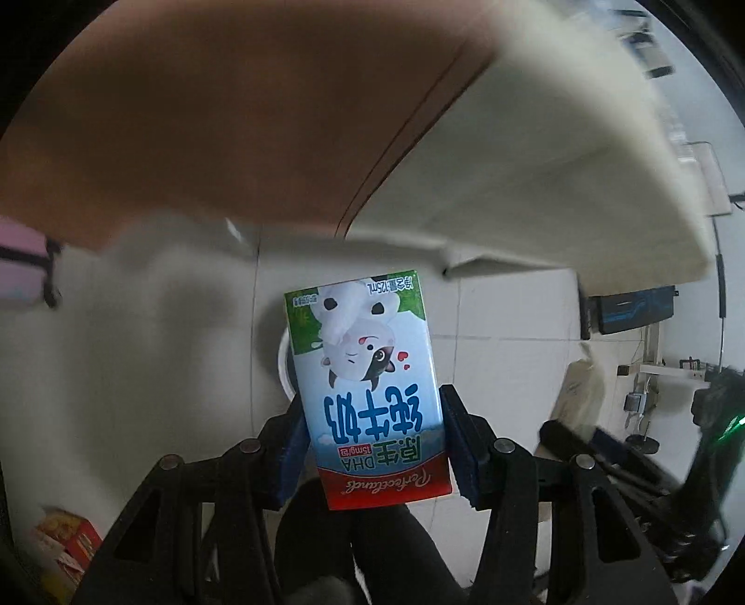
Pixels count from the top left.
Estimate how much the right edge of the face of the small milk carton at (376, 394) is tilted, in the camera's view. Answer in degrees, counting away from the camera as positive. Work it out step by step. Normal (right, down, forward): [-0.01, -0.12, -0.99]
Result: 0
